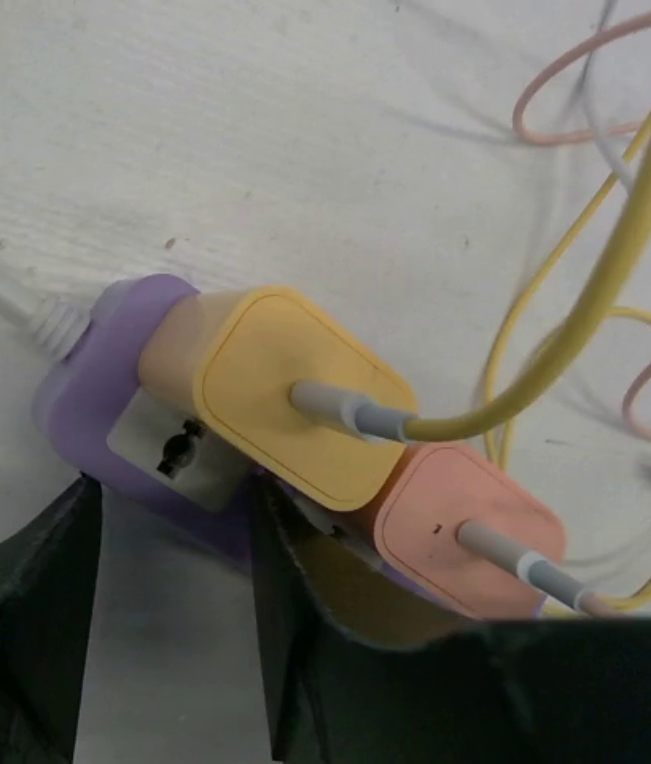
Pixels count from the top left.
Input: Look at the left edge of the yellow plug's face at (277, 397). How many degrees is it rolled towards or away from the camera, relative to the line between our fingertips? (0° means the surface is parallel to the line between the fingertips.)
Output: towards by 14 degrees
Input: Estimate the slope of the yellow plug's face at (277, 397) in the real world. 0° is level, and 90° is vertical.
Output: 5 degrees
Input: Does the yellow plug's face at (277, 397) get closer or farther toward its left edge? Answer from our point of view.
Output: closer
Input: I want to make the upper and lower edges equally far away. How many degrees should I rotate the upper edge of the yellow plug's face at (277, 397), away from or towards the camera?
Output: turn it away from the camera by 7 degrees
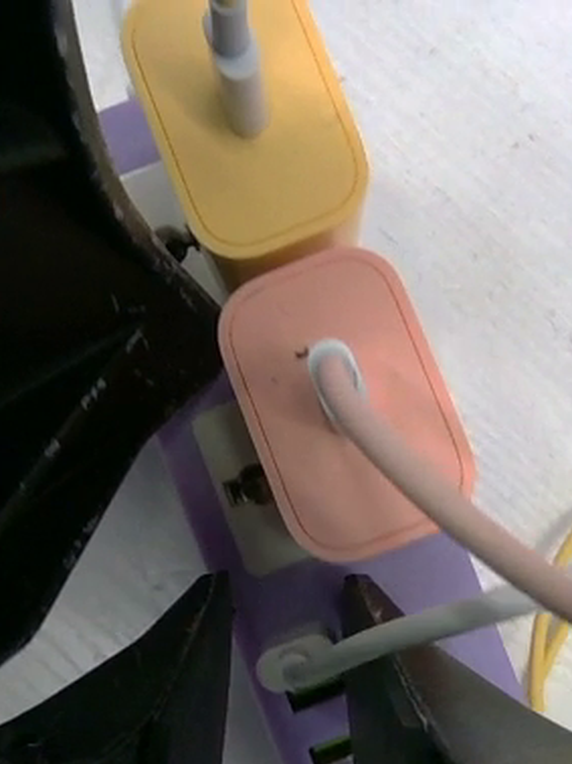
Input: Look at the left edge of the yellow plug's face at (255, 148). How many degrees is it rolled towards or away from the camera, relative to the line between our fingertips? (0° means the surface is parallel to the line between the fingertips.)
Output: away by 2 degrees
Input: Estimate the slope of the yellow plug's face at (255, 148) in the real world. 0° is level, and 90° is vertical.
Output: 2 degrees
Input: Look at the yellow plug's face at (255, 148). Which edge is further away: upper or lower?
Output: upper
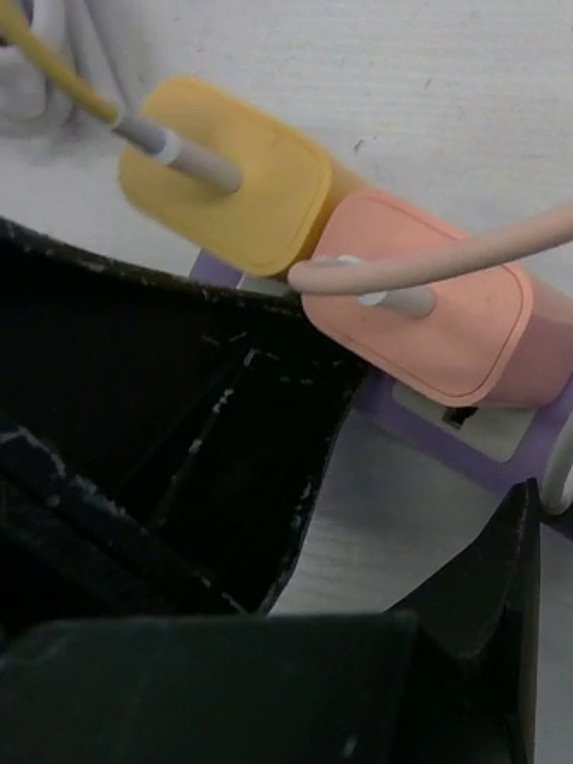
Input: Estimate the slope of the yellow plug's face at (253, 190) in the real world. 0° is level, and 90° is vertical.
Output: 0 degrees
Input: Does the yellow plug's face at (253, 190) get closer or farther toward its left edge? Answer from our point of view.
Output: farther
